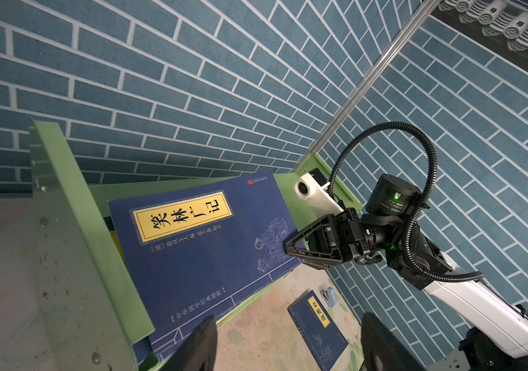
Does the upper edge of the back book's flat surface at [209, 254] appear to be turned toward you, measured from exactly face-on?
no
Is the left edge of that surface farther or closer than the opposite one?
closer
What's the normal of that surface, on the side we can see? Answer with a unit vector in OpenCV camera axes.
x=0.40, y=-0.49, z=-0.78
